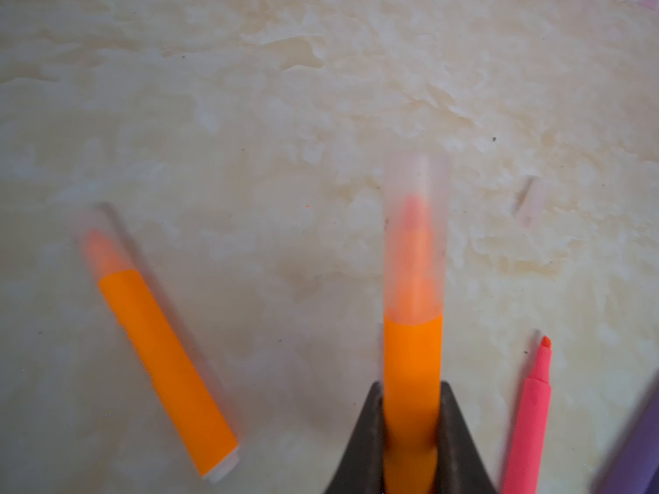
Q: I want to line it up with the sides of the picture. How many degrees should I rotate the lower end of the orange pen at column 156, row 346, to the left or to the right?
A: Turn it 30 degrees to the left.
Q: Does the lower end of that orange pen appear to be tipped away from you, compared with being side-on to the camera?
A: No.
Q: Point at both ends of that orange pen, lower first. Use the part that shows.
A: column 229, row 471 and column 79, row 211
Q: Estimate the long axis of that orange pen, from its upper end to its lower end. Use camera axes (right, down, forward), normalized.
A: [0.58, 0.76, -0.28]
